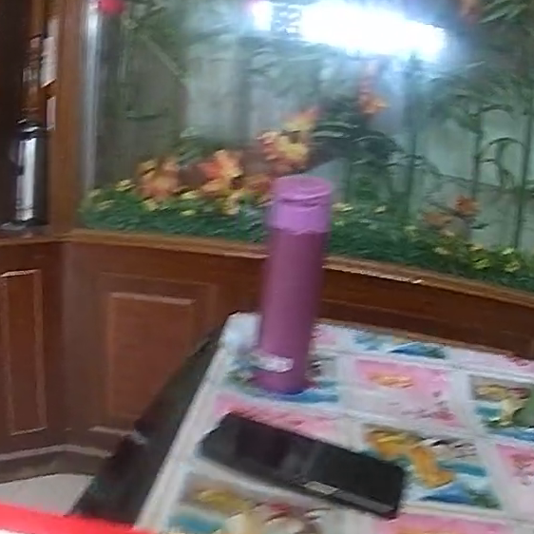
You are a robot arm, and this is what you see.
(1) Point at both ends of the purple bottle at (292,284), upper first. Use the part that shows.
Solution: (303,175) and (278,393)
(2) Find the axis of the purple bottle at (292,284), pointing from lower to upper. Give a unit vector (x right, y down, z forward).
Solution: x=0.10, y=-0.97, z=-0.22
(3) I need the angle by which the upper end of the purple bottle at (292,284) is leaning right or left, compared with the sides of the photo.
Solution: 6° right
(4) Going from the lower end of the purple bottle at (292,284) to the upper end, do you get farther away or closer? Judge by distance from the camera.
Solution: closer
